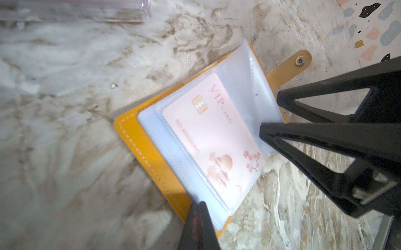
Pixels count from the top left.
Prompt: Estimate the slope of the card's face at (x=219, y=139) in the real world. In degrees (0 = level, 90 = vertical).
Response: 3 deg

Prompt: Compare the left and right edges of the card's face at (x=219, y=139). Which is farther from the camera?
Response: right

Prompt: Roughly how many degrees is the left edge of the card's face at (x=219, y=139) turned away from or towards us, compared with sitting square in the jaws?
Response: towards by 28 deg

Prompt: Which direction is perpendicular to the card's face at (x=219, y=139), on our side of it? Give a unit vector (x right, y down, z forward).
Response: [0.49, -0.17, -0.85]

